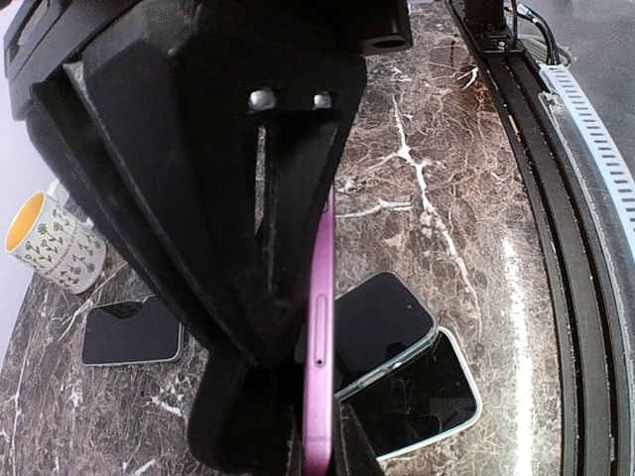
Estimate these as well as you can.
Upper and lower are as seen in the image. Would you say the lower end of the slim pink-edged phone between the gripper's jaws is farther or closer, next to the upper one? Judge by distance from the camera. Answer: Closer.
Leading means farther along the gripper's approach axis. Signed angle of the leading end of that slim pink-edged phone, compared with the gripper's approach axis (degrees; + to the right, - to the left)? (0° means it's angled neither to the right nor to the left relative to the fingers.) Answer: 5
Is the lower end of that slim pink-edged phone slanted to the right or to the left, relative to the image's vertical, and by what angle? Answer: 3 degrees to the left.
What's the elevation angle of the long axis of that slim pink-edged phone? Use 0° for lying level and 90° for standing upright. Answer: 1 degree.
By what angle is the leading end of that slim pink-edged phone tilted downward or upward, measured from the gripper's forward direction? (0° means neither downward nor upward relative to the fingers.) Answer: 36 degrees upward.
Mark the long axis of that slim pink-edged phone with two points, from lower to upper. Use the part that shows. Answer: [313, 475] and [326, 188]
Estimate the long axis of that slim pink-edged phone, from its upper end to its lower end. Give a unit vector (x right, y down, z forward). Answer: x=-0.04, y=0.86, z=-0.51
